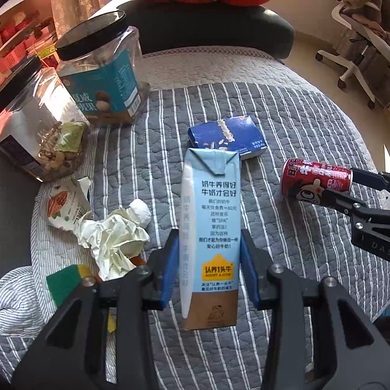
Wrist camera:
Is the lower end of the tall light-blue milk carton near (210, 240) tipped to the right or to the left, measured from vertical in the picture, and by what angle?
0°
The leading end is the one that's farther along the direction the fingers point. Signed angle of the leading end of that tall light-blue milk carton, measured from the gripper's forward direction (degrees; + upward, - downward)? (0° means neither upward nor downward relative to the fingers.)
61
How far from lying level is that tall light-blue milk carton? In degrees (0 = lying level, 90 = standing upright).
5°
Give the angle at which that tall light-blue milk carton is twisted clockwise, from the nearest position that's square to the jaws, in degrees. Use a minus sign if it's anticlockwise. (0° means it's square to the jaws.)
0
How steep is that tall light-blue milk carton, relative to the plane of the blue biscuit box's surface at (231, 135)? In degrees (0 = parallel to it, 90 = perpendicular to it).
4°
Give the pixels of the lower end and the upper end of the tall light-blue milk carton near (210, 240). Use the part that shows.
(209, 330) and (210, 147)
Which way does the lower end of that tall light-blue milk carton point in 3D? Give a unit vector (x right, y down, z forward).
[-0.02, 0.98, -0.21]
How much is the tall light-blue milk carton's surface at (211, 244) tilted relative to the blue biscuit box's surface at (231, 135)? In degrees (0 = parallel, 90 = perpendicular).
5°
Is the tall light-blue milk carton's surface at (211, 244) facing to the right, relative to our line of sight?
yes
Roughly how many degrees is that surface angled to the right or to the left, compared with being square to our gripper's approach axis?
10° right
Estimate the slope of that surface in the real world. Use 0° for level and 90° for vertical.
6°
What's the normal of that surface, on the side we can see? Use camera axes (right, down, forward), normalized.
[0.09, -0.20, -0.97]
